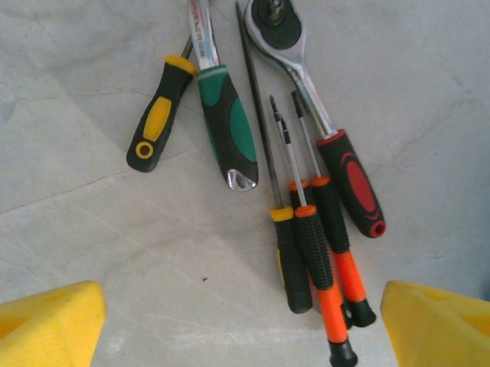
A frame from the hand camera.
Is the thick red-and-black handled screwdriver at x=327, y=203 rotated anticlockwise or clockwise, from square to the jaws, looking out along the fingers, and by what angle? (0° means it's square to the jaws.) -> anticlockwise by 19°
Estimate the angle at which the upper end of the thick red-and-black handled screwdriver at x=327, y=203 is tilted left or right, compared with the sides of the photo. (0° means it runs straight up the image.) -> left by 17°
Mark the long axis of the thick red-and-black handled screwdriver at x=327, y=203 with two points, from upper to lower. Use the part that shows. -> x=293, y=92 and x=364, y=326
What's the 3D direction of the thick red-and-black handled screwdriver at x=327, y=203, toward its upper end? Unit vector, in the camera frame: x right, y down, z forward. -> [-0.30, -0.95, -0.05]
